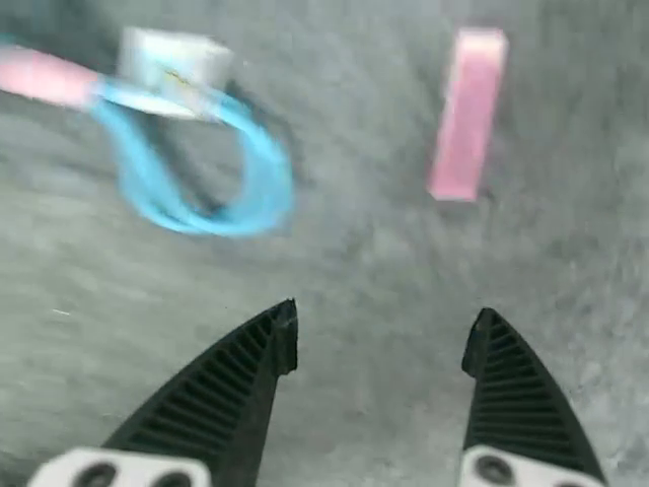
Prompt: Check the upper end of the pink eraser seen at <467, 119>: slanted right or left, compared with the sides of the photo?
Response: right

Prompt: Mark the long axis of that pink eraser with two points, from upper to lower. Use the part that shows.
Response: <485, 27> and <450, 201>

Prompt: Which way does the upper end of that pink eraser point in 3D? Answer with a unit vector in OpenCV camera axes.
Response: (0.12, -0.95, -0.28)

